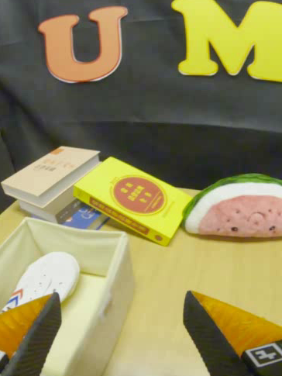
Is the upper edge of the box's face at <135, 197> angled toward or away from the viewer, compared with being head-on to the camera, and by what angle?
42 degrees away from the viewer
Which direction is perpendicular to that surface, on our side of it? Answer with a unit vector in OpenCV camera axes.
x=0.21, y=-0.68, z=-0.70
